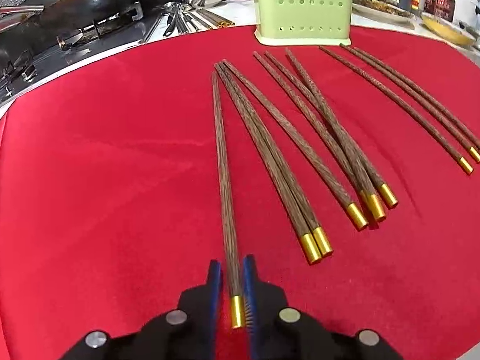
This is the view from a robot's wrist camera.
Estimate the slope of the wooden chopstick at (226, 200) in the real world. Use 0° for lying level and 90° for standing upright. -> 0 deg
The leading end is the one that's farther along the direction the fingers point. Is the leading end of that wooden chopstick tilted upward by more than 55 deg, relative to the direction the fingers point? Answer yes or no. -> No
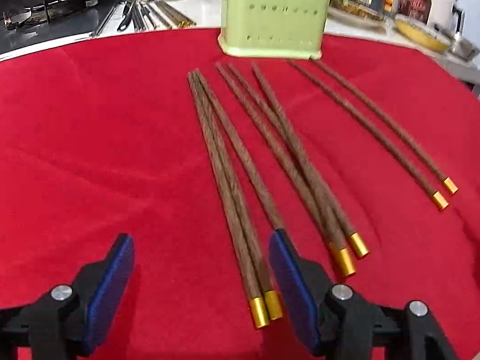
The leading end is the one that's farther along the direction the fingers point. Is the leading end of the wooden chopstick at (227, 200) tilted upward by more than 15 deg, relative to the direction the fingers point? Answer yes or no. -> Yes
